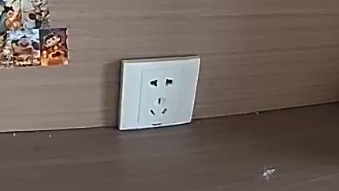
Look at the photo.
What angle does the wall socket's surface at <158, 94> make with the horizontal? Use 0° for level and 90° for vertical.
89°
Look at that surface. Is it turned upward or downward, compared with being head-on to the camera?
downward
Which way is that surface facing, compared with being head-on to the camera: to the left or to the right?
to the right
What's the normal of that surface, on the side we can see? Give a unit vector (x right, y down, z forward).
(0.32, 0.51, -0.80)
